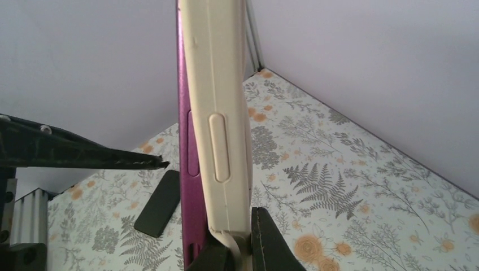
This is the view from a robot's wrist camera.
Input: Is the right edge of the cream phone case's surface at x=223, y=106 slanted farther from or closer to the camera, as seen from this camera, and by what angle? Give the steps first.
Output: Normal (right, down, forward): x=0.15, y=0.37, z=-0.92
Result: 5° farther
